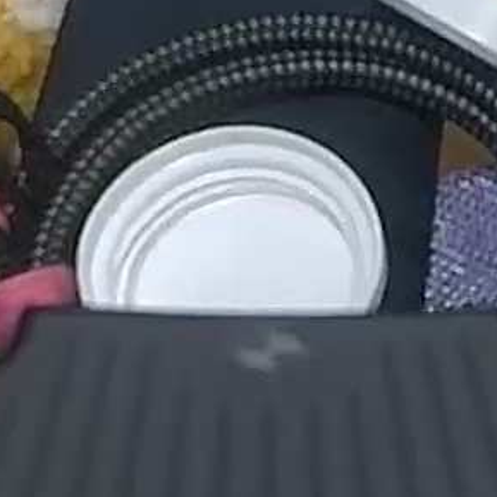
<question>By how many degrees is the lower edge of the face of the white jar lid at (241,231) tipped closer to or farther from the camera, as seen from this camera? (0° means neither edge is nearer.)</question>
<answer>closer to the camera by 26 deg</answer>
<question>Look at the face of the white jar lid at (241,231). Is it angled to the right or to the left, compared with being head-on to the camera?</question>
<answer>to the left</answer>
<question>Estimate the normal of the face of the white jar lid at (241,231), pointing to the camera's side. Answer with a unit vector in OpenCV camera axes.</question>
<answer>x=-0.21, y=-0.42, z=-0.88</answer>
